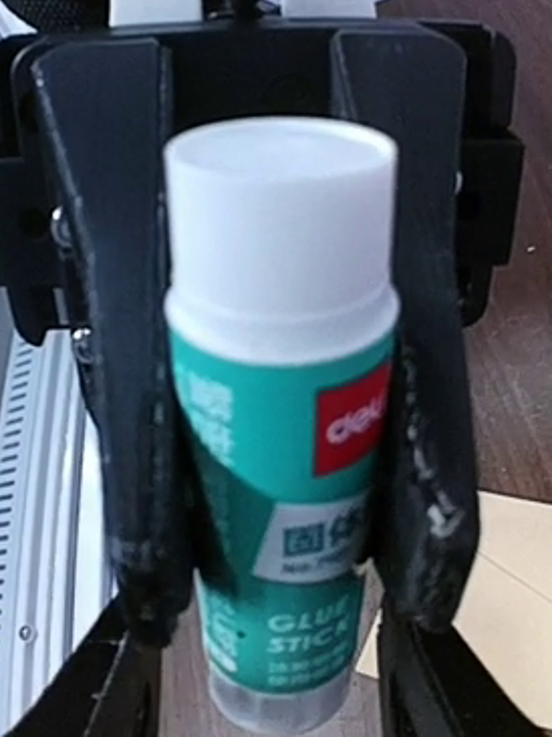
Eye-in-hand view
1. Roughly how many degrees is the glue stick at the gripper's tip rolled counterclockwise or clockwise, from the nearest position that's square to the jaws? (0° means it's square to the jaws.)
0°
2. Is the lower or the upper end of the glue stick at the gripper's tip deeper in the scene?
lower
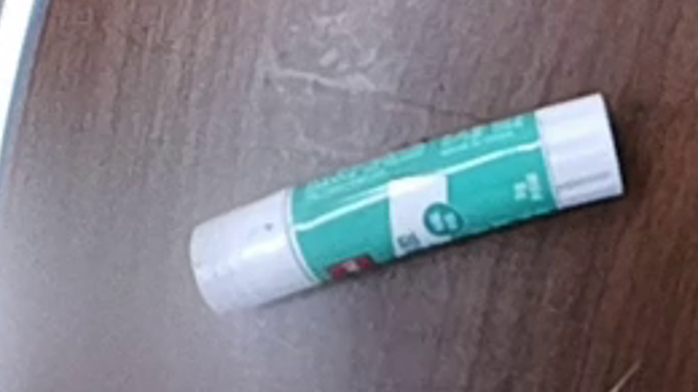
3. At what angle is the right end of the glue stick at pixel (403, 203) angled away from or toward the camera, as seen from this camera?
toward by 10°
